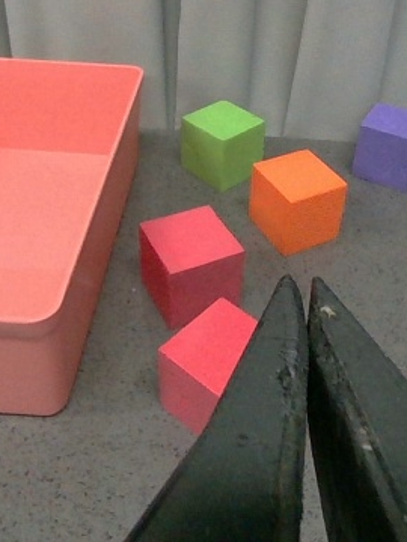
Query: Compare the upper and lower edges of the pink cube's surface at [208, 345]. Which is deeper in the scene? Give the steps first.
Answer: Normal (right, down, forward): x=0.03, y=-0.72, z=-0.69
Result: upper
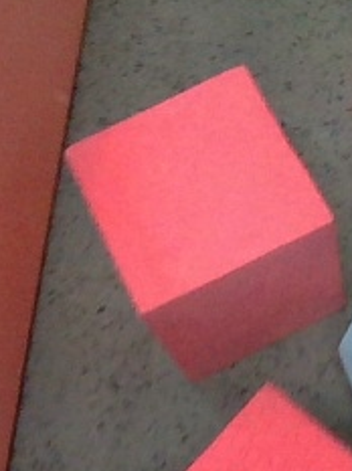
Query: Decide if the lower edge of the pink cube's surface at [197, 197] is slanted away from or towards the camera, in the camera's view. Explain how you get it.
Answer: Normal (right, down, forward): x=-0.25, y=-0.52, z=-0.82
Result: towards
